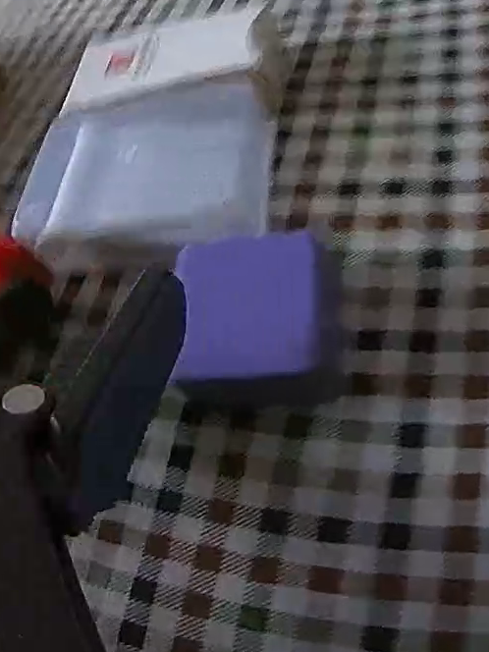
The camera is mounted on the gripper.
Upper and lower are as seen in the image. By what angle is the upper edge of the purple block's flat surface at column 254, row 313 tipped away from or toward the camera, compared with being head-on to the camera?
28° away from the camera
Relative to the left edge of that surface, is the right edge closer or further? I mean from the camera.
Closer
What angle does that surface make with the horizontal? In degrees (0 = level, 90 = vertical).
1°
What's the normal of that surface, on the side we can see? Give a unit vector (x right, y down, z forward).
x=-0.34, y=-0.43, z=-0.84
